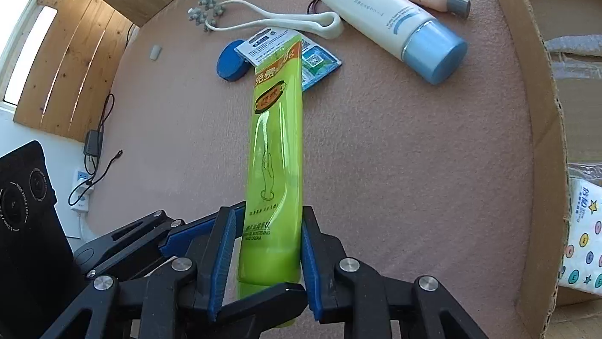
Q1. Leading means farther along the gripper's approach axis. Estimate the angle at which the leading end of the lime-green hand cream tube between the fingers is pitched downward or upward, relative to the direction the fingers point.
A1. Upward by 50 degrees

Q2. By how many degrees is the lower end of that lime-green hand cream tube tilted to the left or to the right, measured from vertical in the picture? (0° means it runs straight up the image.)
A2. To the left by 3 degrees

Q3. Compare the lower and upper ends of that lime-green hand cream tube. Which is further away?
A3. The upper end

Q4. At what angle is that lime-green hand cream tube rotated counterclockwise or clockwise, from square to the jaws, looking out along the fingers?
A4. Clockwise by 4 degrees

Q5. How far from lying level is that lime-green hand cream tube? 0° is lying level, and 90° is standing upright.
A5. 8 degrees

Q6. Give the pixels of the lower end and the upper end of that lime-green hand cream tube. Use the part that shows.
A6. 267,300 and 279,32

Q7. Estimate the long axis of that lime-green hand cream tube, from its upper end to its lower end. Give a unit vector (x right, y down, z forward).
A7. (0.00, 0.94, -0.35)

